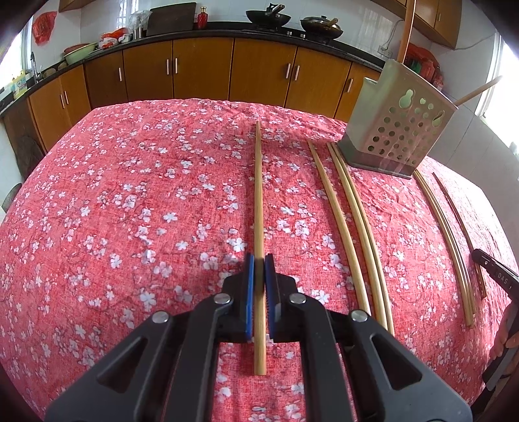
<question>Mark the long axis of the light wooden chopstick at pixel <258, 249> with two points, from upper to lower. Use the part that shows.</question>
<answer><257, 121> and <260, 375></answer>
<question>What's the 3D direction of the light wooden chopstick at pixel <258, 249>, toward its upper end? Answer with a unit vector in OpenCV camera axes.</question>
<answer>(-0.01, -0.78, 0.63)</answer>
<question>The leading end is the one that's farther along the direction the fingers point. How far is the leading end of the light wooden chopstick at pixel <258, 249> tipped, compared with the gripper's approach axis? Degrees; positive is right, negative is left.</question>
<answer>0</answer>
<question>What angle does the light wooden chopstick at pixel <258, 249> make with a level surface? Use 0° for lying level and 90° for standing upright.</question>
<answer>0°</answer>
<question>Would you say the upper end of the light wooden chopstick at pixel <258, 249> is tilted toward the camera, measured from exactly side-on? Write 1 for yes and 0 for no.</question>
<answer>0</answer>
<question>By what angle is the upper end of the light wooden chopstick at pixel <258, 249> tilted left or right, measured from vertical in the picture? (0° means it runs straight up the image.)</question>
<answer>1° left</answer>
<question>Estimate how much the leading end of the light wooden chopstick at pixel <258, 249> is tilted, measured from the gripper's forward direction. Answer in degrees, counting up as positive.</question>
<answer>36</answer>
